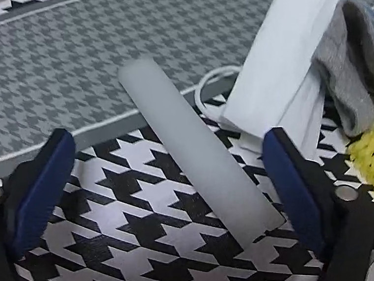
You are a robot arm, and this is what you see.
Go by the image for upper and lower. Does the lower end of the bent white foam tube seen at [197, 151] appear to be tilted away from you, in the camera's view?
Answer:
No
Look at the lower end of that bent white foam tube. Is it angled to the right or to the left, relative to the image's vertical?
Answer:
Right
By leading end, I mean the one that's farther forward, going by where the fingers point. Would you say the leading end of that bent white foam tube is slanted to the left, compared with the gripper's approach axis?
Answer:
Yes
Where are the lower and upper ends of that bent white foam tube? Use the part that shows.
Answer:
[265, 237] and [130, 62]
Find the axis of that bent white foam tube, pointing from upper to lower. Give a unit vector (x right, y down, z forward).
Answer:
[0.58, 0.78, -0.25]
